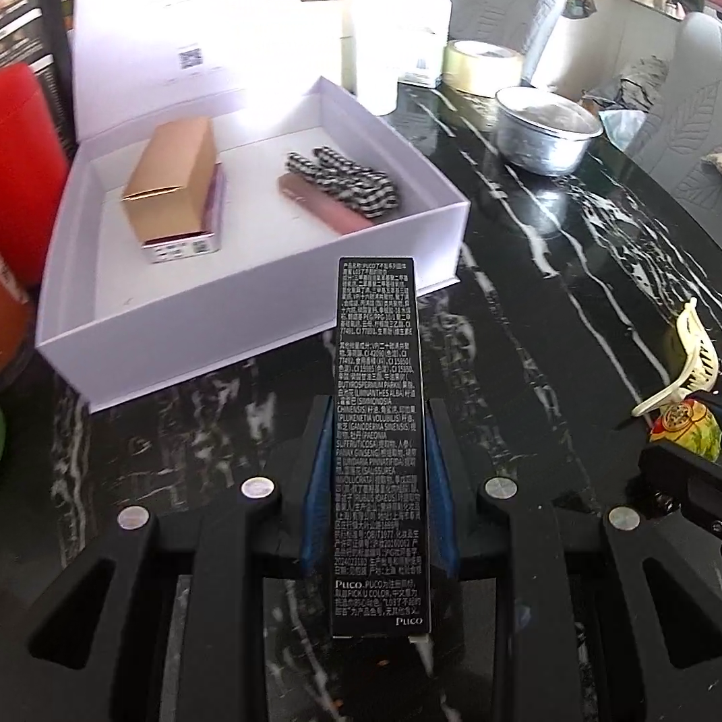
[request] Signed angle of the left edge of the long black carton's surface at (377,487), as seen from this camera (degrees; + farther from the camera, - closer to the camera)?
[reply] -4
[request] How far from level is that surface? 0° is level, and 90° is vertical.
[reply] 9°.
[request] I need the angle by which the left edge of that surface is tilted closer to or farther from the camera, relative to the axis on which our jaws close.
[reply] 3° closer to the camera.
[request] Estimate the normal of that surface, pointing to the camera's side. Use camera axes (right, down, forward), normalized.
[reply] [0.04, -0.39, -0.92]
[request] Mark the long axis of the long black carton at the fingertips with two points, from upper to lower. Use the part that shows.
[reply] (374,256) and (383,642)
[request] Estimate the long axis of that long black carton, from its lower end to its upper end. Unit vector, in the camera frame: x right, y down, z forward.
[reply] [0.00, -0.92, 0.39]
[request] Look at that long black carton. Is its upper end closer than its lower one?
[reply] No.
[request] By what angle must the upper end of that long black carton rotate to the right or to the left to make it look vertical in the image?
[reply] Turn it 1° to the right.
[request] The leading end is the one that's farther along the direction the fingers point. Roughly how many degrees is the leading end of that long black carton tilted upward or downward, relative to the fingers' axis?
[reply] 44° upward.
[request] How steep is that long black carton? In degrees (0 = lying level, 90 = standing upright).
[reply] 9°.
